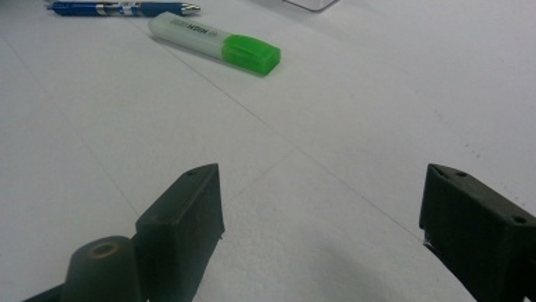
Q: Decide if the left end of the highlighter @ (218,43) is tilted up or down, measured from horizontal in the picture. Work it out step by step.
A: Ends: left (148,19); right (278,64)
Result: up
